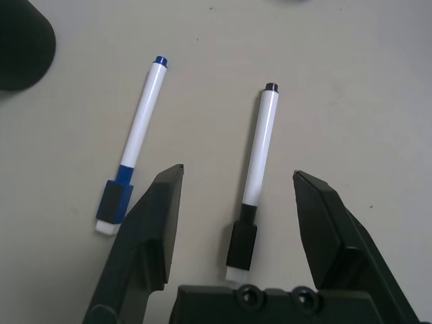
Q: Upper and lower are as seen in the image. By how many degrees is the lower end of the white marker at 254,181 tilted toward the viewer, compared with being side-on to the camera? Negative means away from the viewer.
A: 7
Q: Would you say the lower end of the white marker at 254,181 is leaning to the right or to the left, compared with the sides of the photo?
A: Left
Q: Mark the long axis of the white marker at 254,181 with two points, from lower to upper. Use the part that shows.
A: 235,281 and 271,83
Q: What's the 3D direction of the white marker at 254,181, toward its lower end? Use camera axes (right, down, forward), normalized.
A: (-0.20, 0.97, -0.15)
